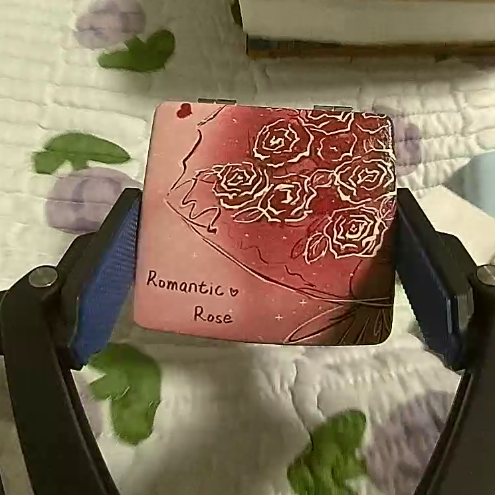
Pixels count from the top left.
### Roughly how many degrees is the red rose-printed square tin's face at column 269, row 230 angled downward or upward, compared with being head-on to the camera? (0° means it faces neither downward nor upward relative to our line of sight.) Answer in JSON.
{"direction": "up", "degrees": 4}

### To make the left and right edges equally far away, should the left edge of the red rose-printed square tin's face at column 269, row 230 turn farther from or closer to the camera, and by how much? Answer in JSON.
{"turn": "none", "degrees": 0}

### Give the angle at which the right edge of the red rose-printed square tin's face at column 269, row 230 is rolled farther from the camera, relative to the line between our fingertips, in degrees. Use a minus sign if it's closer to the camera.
-2

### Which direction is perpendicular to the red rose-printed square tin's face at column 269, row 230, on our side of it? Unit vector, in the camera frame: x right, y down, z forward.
[-0.05, -0.03, -1.00]

